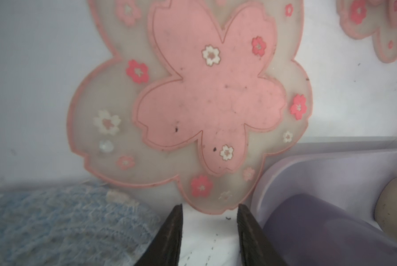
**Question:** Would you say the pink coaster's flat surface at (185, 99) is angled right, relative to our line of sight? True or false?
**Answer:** true

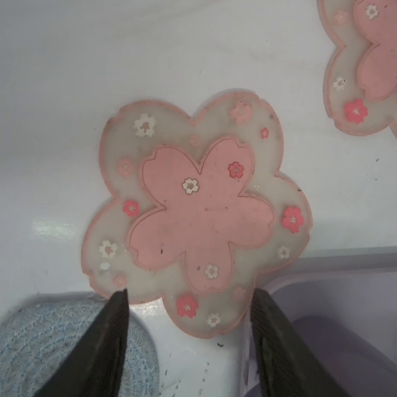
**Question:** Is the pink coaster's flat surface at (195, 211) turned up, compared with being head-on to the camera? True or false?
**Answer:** false

